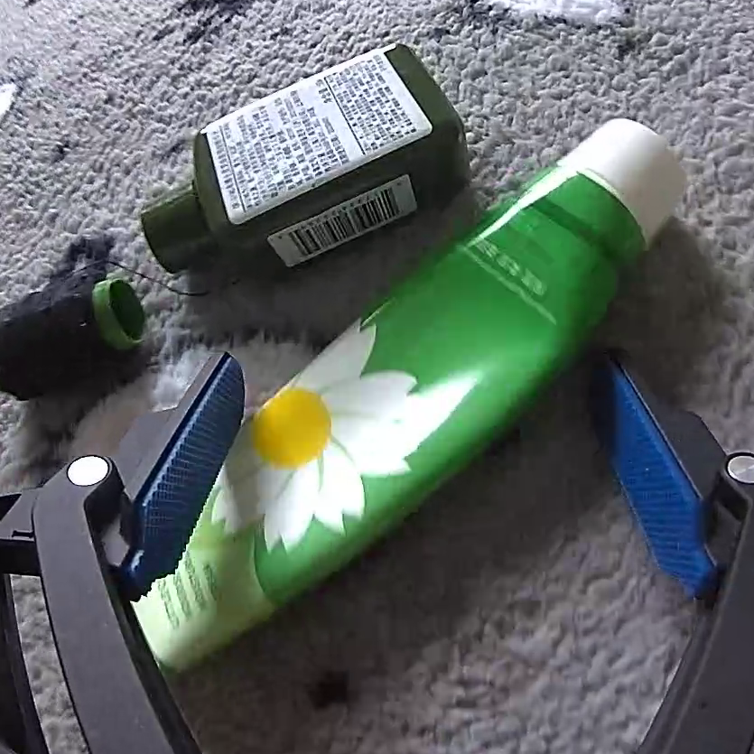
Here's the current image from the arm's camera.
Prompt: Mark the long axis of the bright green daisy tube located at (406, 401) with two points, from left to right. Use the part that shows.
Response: (138, 638) and (652, 131)

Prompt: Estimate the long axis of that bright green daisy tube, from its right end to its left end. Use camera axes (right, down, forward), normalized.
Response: x=-0.71, y=0.70, z=-0.01

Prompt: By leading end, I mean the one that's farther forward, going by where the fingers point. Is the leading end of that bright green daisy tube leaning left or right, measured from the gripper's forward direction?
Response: Right

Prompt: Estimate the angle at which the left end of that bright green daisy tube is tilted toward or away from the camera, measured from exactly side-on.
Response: 2° toward the camera

